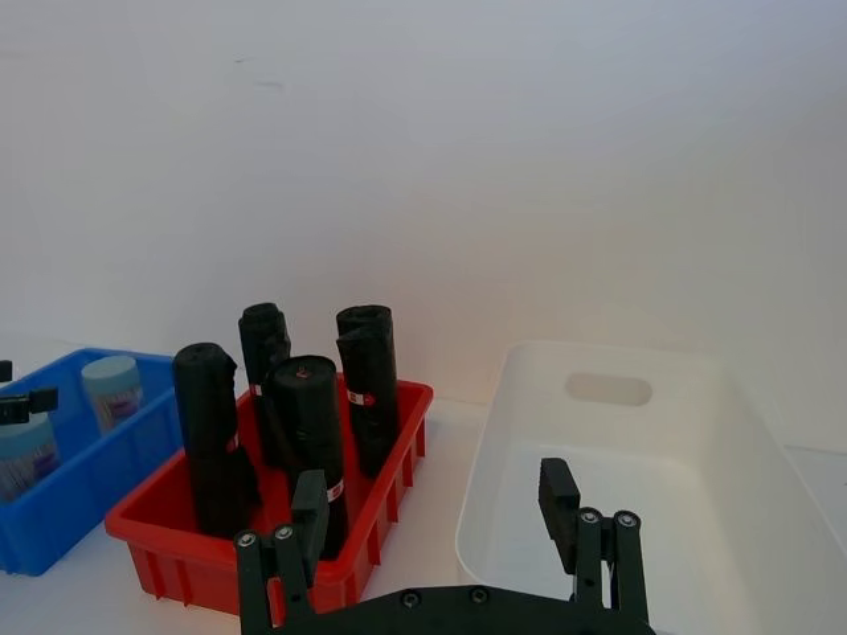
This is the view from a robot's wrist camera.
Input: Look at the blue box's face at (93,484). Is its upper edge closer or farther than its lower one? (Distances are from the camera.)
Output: closer
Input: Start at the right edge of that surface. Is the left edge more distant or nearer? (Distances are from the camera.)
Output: nearer
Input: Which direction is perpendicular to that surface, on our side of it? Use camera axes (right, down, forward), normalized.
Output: [0.97, 0.15, -0.21]
